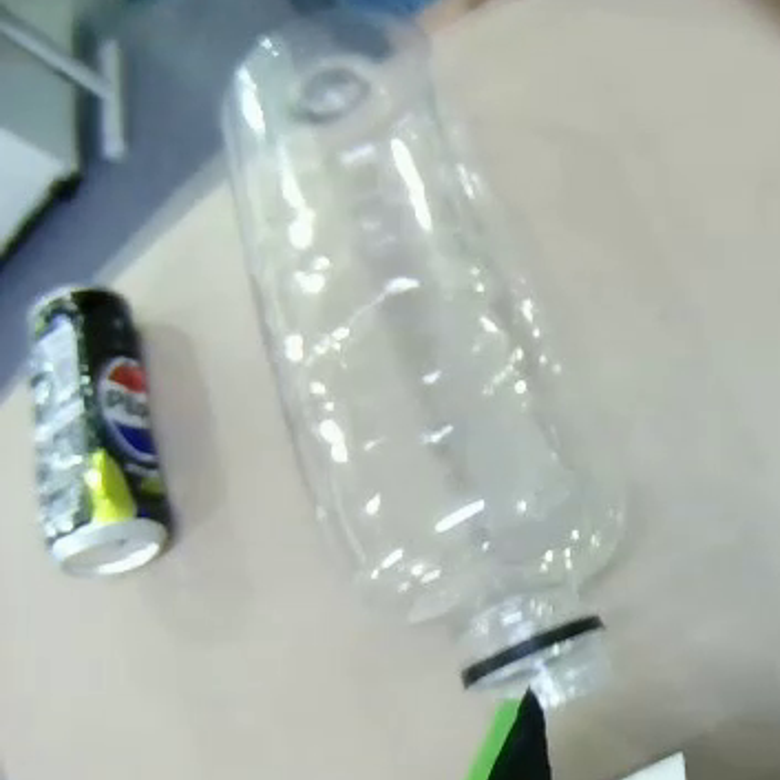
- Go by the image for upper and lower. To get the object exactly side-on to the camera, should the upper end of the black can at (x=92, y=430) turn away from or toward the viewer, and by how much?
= Turn it toward the viewer by 27°.
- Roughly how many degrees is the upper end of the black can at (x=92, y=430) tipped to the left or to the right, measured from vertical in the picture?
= To the left by 5°.
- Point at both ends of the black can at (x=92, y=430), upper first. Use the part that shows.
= (x=85, y=285) and (x=111, y=574)
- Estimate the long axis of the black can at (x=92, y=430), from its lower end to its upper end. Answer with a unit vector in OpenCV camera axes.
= (-0.23, -0.88, 0.41)
